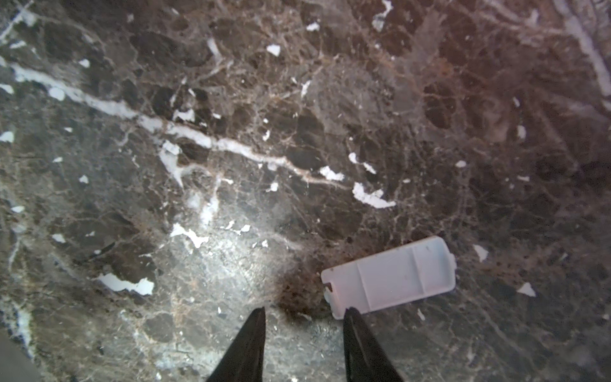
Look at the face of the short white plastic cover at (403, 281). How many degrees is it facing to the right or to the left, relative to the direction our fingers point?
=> 0 deg
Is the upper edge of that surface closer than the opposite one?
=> yes
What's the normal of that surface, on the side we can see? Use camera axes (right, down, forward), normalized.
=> (0.02, 0.12, -0.99)
